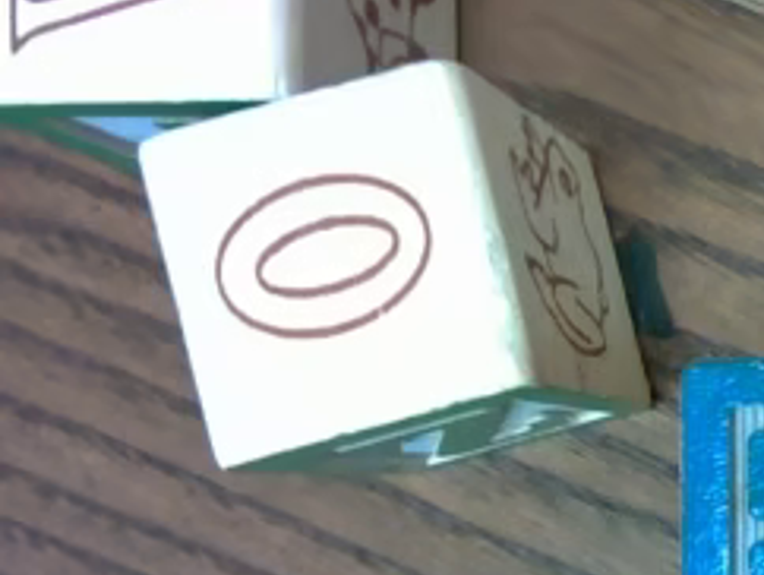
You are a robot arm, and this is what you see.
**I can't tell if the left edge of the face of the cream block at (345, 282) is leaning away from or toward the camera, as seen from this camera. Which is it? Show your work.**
Normal (right, down, forward): x=-0.49, y=-0.15, z=-0.86
Result: away

